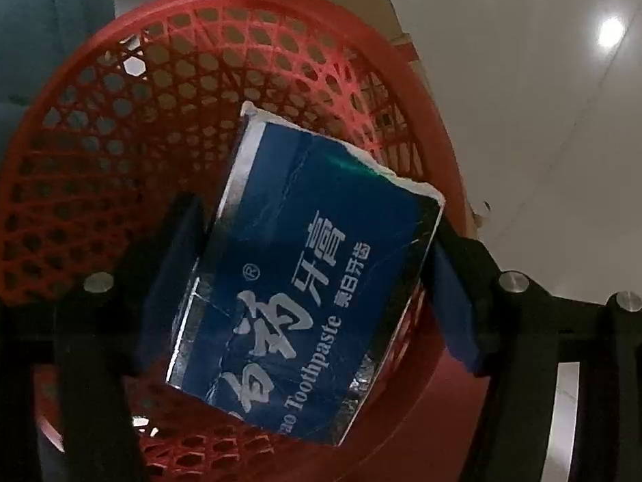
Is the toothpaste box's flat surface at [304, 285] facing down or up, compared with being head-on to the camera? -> down
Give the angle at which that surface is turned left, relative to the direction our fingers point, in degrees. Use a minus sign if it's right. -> 7
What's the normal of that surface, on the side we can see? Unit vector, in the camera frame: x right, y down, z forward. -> x=-0.05, y=0.12, z=-0.99
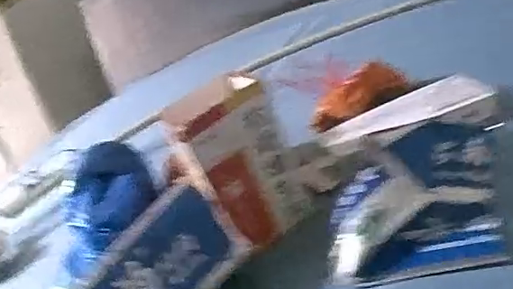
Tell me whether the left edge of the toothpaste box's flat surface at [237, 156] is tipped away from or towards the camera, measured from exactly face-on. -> towards
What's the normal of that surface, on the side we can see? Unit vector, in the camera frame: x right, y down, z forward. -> x=0.44, y=0.10, z=-0.89
